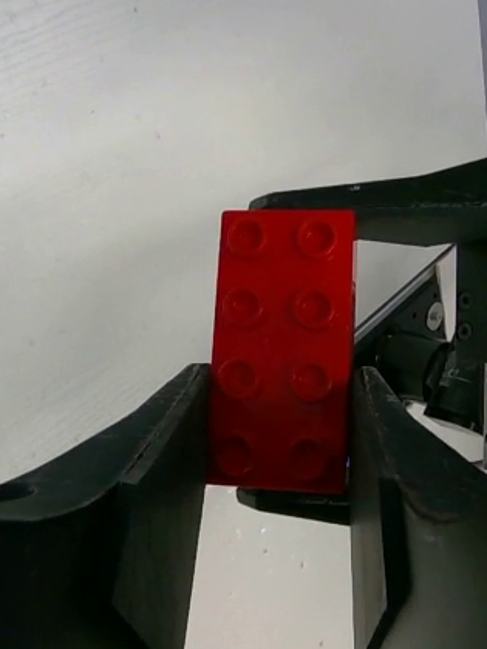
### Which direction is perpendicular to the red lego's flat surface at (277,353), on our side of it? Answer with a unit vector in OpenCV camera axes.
(-0.15, -0.08, -0.99)

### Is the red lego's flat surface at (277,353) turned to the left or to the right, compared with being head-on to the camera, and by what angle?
left by 5°

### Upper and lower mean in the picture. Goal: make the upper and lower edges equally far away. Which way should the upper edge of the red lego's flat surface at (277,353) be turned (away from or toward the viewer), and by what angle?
turn it toward the viewer by 2°

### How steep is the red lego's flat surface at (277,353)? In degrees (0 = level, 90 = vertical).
54°

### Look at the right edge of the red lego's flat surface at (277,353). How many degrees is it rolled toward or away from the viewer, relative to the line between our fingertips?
toward by 3°

